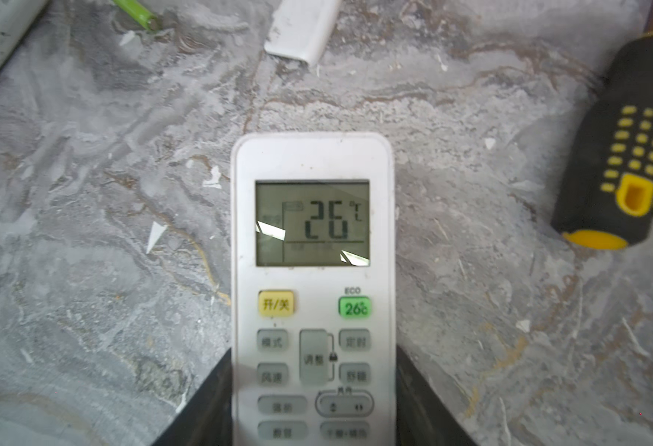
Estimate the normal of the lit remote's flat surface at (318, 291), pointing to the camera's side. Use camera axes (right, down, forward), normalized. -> (0.04, 0.00, -1.00)
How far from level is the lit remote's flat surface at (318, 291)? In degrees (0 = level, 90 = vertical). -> 9 degrees
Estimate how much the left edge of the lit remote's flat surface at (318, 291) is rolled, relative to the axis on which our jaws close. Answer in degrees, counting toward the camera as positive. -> -2
